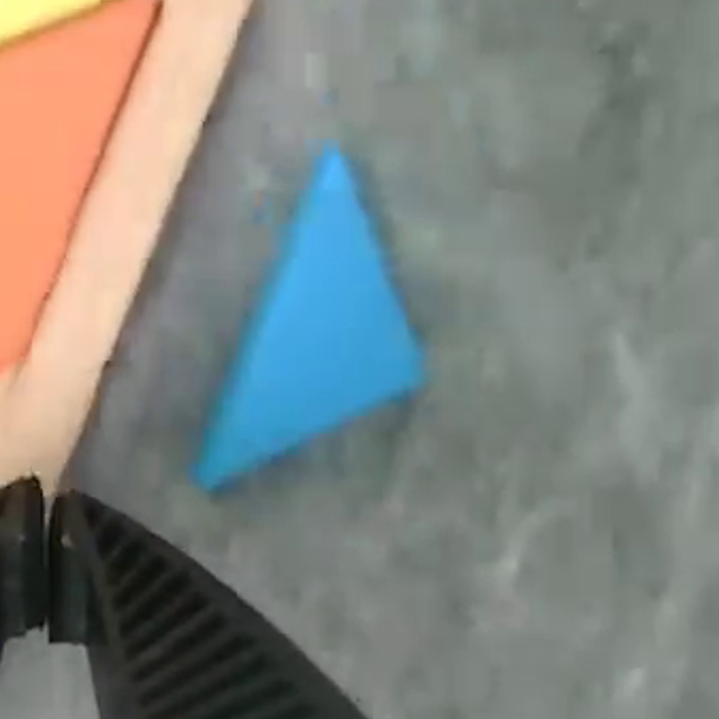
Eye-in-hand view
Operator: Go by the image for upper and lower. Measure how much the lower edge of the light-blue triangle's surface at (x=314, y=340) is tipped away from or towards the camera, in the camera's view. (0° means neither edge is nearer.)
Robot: 8° away from the camera
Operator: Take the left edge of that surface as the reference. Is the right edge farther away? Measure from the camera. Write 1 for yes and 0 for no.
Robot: 1
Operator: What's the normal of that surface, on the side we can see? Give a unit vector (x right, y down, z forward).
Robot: [0.31, 0.15, -0.94]
